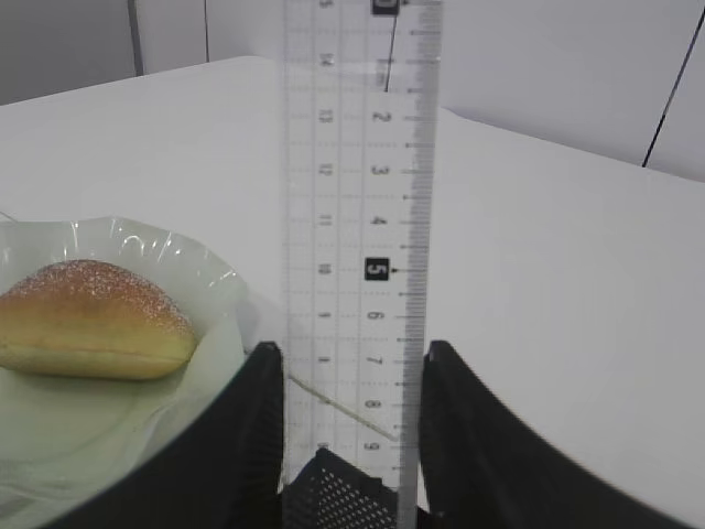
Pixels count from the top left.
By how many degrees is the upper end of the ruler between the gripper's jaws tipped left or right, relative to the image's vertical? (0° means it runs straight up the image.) Right by 1°.
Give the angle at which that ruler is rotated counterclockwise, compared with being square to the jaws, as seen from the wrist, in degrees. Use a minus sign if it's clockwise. -1
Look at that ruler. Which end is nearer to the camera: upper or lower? Upper.
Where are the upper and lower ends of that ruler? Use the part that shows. (362, 0) and (354, 526)
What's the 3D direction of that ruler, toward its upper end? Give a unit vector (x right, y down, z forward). [0.01, -0.96, -0.30]
